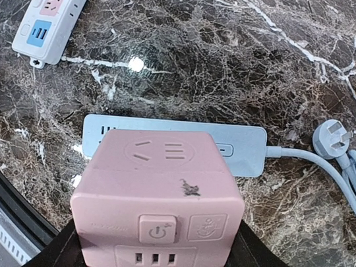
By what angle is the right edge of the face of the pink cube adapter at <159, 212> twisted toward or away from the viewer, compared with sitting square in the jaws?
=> 0 degrees
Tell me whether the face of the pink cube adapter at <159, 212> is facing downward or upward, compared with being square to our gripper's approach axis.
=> Up
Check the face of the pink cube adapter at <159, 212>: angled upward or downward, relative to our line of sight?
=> Down
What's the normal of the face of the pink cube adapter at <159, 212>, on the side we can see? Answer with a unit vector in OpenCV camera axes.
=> [0.10, 0.33, -0.94]
